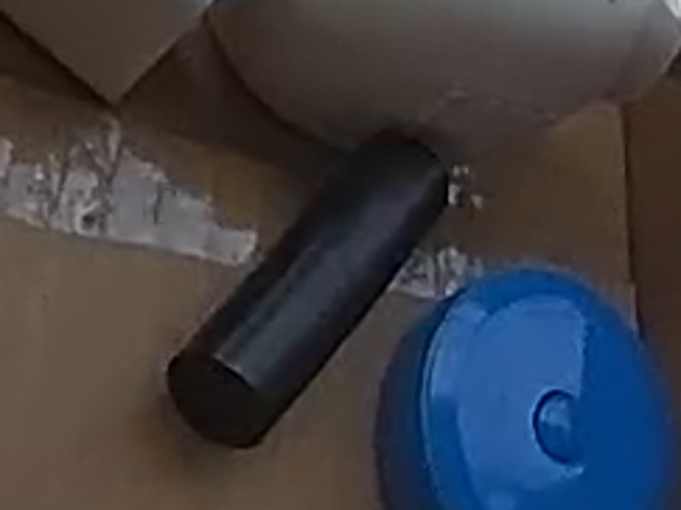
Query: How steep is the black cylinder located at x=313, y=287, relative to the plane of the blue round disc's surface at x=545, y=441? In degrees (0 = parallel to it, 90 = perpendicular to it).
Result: 0°
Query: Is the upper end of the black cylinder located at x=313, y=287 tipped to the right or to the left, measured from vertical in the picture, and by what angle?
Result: 39° to the right
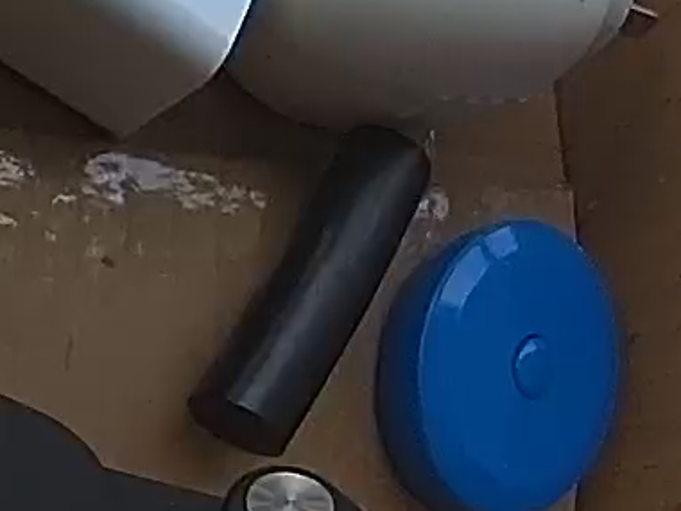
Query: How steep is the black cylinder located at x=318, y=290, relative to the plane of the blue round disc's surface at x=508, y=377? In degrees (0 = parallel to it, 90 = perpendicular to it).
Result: 1°
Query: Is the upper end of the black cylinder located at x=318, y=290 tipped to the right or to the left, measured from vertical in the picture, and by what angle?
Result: 29° to the right
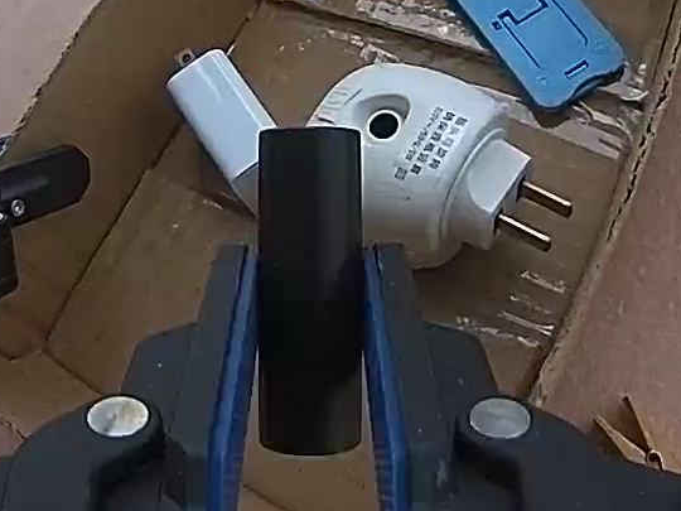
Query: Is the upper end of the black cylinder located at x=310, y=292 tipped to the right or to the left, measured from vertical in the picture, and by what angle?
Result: 2° to the left
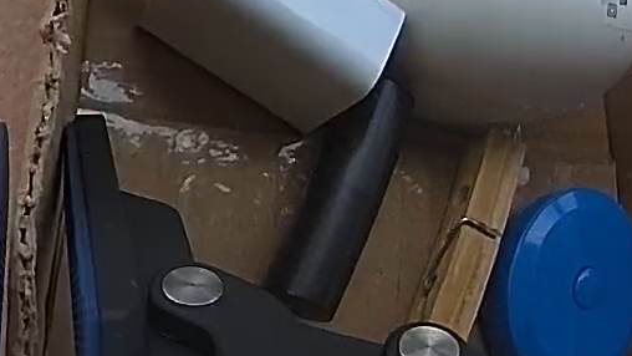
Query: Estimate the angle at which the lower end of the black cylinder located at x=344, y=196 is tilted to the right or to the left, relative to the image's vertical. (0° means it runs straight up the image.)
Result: 23° to the left
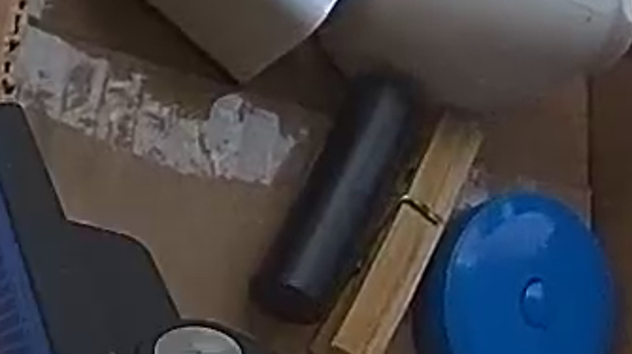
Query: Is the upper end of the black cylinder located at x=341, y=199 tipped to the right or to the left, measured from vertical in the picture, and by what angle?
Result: 25° to the right
